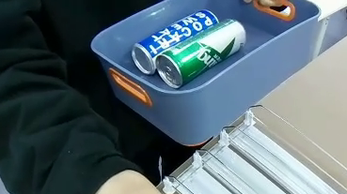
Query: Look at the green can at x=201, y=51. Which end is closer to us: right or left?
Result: The left end
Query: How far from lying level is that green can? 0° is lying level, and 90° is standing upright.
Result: 0°
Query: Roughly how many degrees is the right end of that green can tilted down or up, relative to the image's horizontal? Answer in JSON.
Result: {"direction": "up", "degrees": 30}
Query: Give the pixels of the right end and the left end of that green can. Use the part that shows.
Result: x=244, y=28 and x=160, y=76
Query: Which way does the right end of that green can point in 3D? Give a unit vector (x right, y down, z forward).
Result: x=0.76, y=-0.52, z=0.39
